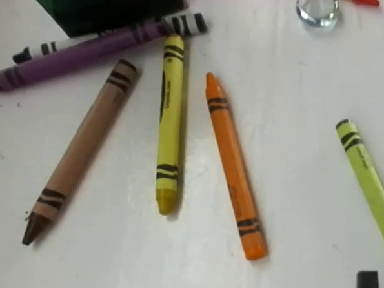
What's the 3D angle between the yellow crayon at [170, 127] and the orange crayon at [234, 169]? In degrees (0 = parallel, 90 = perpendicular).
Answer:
13°
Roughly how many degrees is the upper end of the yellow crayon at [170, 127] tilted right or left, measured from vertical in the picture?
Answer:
3° right
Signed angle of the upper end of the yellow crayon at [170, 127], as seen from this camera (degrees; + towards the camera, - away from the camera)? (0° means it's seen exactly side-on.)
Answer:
-29
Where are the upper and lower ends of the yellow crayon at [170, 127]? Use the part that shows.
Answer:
[175, 34] and [165, 214]
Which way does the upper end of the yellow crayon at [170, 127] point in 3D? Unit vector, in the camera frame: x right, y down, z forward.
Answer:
(0.06, -0.89, 0.45)
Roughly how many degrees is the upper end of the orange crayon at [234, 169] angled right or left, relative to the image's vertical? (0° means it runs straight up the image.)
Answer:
14° left
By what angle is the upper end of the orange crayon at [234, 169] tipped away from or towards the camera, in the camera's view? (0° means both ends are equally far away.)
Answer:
29° away from the camera
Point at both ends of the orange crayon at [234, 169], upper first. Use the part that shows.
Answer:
[210, 72] and [257, 259]
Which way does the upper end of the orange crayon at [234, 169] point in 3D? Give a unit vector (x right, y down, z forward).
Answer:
(-0.16, -0.84, 0.52)
